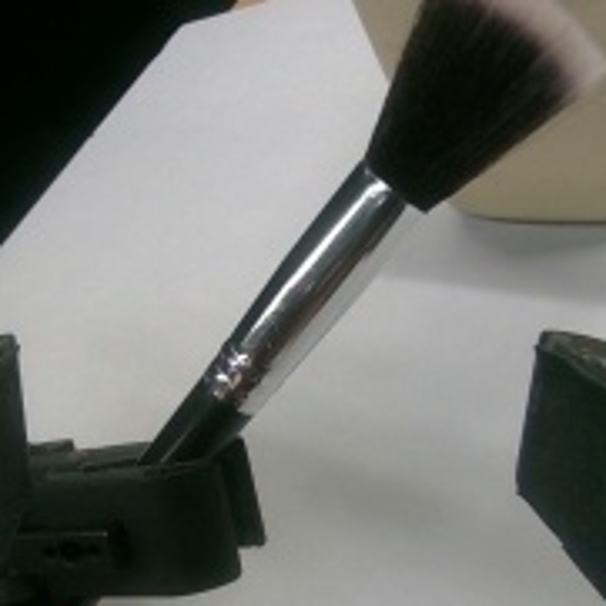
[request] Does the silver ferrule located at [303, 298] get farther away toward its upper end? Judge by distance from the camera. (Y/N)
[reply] N
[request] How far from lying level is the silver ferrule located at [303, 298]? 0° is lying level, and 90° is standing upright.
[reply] 20 degrees
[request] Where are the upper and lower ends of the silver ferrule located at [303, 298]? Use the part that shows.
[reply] [394, 191] and [218, 399]
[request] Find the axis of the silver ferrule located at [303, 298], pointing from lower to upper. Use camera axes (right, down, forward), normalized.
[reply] [0.62, -0.74, -0.25]
